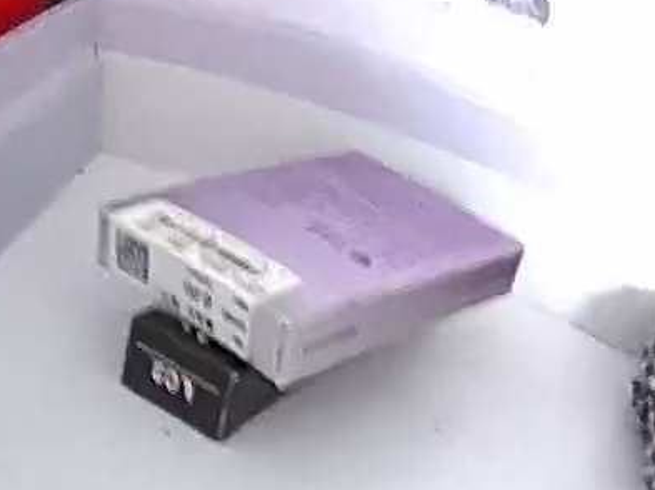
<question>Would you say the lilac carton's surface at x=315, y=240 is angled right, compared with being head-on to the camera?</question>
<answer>yes</answer>
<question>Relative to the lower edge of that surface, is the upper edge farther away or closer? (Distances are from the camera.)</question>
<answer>farther away</answer>
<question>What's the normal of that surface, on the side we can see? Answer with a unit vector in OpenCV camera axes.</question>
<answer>(0.24, -0.86, -0.45)</answer>
